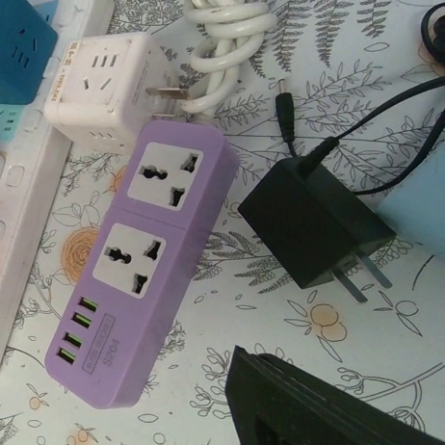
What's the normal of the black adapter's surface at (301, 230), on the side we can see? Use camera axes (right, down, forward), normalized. x=-0.64, y=0.08, z=-0.76
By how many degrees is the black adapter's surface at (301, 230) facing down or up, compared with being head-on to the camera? down by 6°
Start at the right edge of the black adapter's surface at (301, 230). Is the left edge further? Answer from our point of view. yes
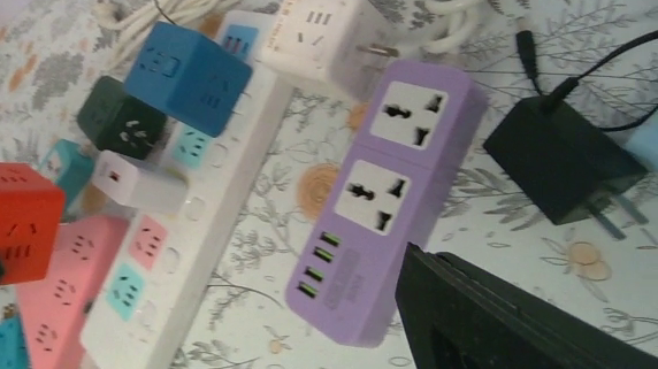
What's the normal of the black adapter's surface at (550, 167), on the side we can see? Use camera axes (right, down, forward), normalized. x=-0.81, y=0.12, z=-0.58
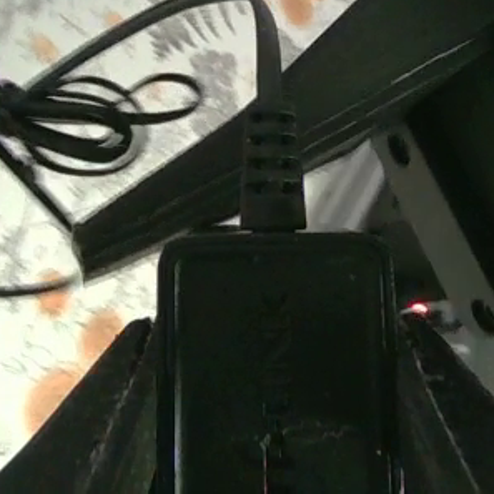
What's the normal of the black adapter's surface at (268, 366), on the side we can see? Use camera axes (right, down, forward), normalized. x=-0.01, y=-0.02, z=-1.00
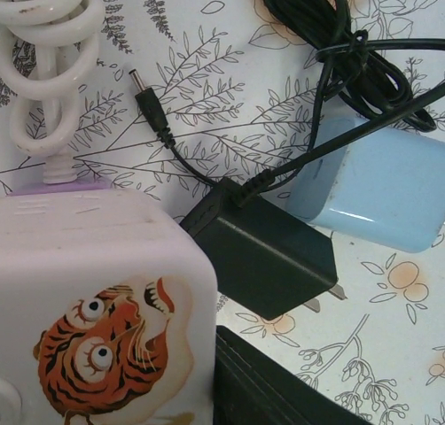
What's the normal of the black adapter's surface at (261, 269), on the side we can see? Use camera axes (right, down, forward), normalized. x=-0.06, y=0.58, z=-0.81
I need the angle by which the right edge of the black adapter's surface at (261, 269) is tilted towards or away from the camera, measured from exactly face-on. towards by 1°
